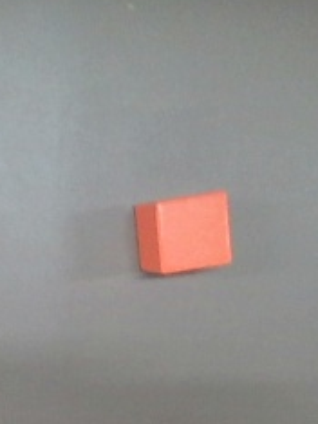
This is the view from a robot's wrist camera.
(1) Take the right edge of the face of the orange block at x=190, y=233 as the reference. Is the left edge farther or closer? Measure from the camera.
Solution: closer
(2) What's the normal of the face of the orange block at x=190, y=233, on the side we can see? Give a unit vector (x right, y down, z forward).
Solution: [0.33, 0.00, -0.94]
